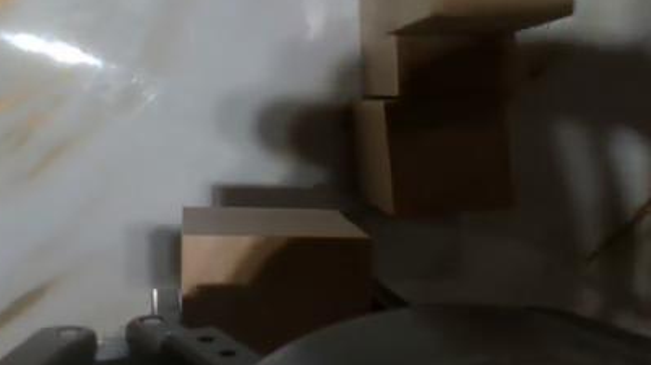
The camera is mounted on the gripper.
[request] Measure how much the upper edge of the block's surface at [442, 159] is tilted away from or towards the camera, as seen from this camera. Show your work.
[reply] Normal (right, down, forward): x=0.23, y=0.13, z=-0.97
Result: Towards the camera by 6 degrees.
